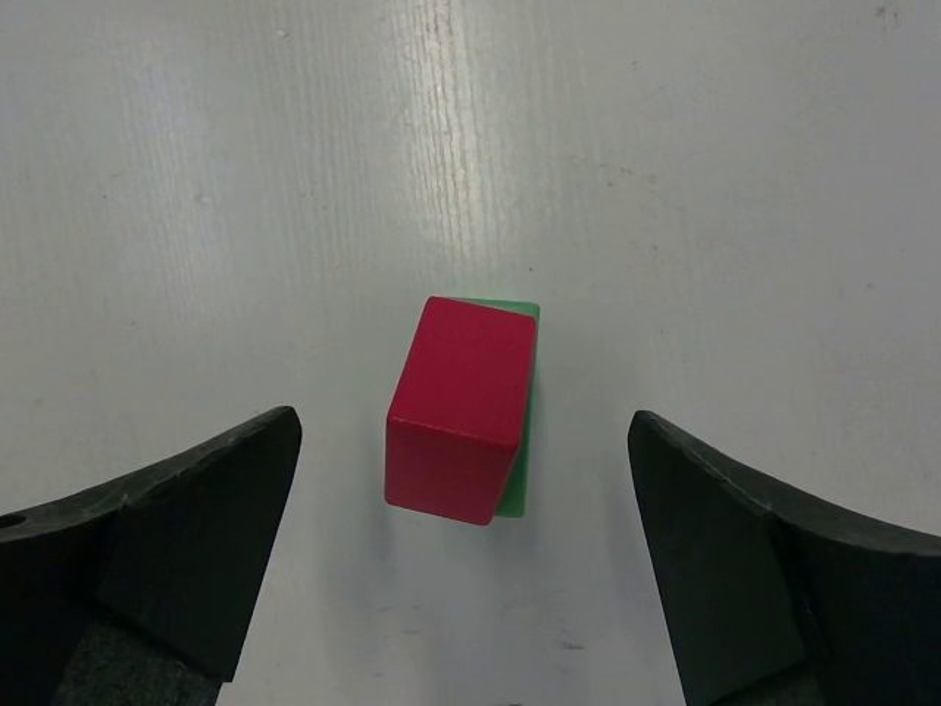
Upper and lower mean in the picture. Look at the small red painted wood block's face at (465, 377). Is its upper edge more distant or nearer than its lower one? more distant
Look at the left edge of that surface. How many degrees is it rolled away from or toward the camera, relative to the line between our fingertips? toward by 8 deg
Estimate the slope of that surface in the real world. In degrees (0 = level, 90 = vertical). 42 deg
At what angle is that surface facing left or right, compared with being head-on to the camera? right by 7 deg
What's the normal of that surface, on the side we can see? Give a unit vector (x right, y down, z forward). (0.11, -0.61, -0.79)
